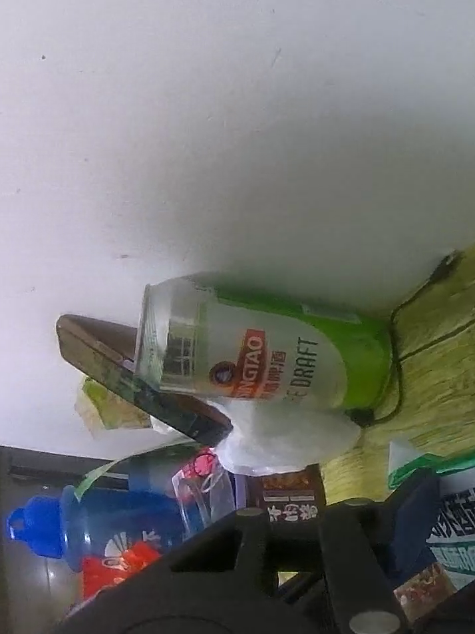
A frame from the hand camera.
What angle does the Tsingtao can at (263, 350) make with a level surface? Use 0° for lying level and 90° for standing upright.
89°.
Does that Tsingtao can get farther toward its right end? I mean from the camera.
Yes.
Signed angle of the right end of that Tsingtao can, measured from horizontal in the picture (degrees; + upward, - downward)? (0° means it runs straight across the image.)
-9
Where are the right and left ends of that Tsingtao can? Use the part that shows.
(390, 370) and (138, 329)
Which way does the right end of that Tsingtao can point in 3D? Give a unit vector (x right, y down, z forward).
x=0.96, y=0.18, z=0.20
